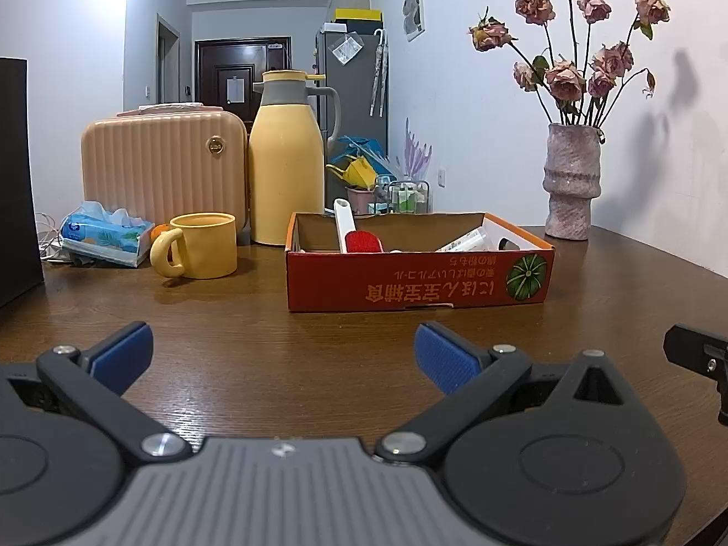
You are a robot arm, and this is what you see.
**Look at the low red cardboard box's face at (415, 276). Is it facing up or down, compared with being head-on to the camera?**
down

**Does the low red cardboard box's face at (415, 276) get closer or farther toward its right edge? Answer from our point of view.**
farther

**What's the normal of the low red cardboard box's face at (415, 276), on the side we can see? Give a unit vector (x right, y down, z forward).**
(0.12, 0.37, -0.92)

